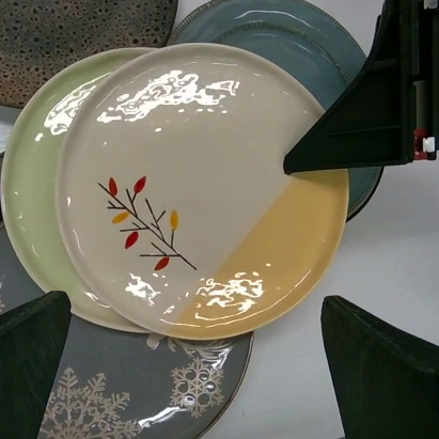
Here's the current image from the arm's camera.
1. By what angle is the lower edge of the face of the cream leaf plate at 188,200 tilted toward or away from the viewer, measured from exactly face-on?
toward by 5 deg
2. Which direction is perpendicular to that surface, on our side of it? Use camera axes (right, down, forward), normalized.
(0.14, -0.04, -0.99)
